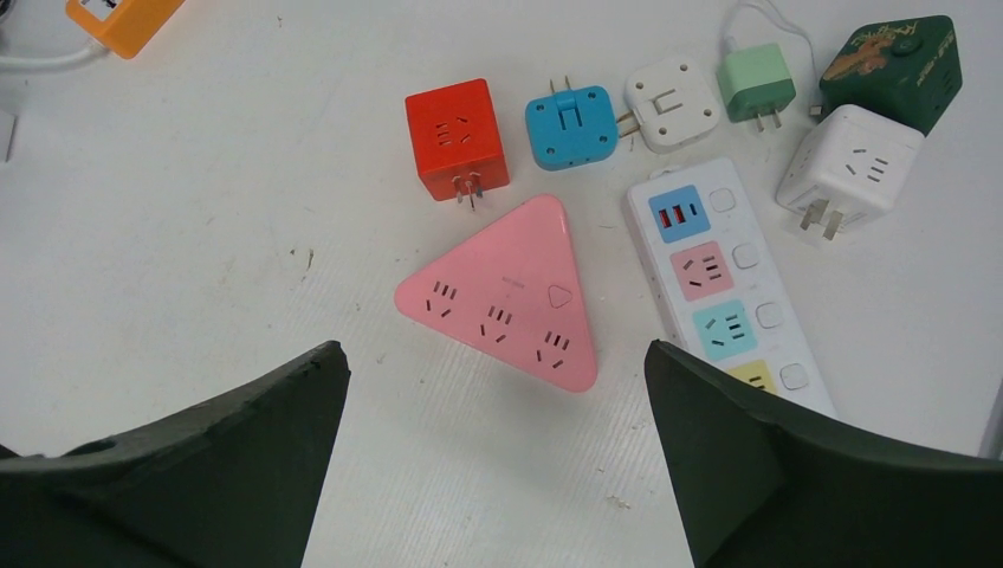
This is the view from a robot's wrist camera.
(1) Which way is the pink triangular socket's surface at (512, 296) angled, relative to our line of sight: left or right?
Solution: left
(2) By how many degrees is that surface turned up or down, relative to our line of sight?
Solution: down by 3 degrees
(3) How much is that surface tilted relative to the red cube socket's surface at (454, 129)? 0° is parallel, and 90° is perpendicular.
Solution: 12 degrees
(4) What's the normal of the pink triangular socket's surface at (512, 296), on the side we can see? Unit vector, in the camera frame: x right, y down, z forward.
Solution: x=-0.17, y=0.03, z=-0.98
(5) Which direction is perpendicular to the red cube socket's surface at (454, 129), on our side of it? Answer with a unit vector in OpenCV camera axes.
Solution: x=-0.07, y=-0.16, z=-0.98
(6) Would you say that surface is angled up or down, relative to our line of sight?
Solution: up
